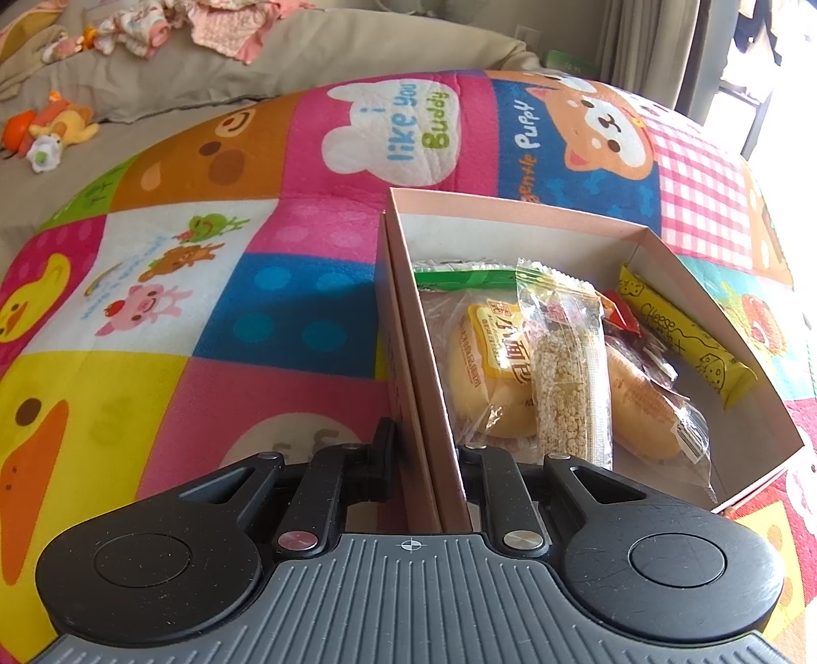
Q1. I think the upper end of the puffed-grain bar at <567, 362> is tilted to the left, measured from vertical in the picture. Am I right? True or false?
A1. true

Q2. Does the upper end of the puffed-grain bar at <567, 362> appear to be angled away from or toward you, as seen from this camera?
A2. away

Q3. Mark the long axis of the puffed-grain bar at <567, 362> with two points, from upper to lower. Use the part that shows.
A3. <545, 253> and <581, 473>

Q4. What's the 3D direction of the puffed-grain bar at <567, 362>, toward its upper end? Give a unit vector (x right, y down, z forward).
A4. [0.00, -0.90, 0.44]

